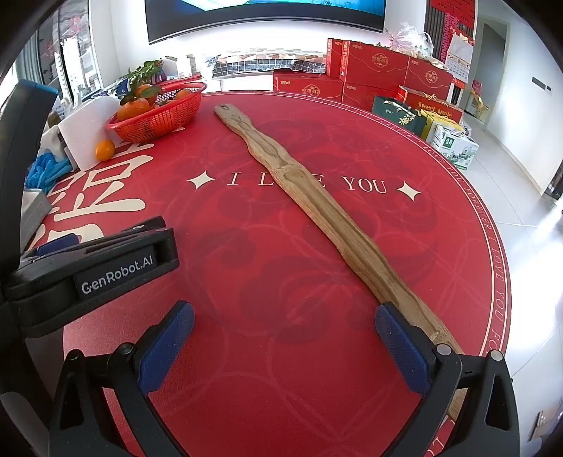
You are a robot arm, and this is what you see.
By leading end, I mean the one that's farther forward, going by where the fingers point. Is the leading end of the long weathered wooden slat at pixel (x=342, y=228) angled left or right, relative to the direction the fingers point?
Left
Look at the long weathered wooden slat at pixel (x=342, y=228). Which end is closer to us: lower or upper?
Lower
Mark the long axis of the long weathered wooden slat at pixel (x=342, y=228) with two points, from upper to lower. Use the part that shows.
(x=214, y=108) and (x=451, y=363)
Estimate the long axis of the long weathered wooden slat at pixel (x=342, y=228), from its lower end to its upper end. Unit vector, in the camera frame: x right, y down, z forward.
[-0.51, -0.67, 0.54]
